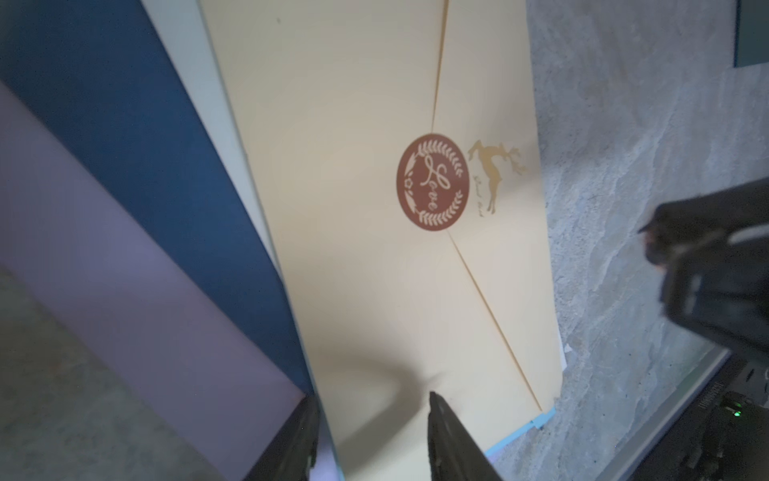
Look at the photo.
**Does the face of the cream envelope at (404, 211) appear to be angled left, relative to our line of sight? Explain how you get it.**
Normal (right, down, forward): (0.43, 0.10, -0.90)
Result: Nope.

